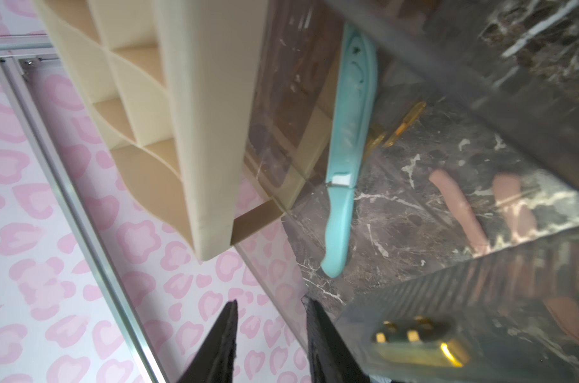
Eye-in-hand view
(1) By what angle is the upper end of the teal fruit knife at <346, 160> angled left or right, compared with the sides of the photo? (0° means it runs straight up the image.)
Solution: Right by 7°.
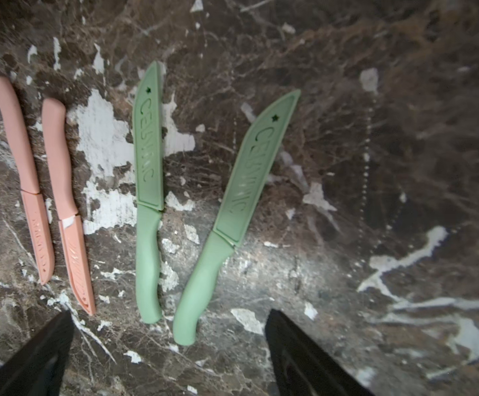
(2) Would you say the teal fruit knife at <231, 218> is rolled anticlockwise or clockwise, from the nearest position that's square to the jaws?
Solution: Clockwise.
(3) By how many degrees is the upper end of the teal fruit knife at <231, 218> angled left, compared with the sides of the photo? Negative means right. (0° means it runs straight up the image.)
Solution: -24
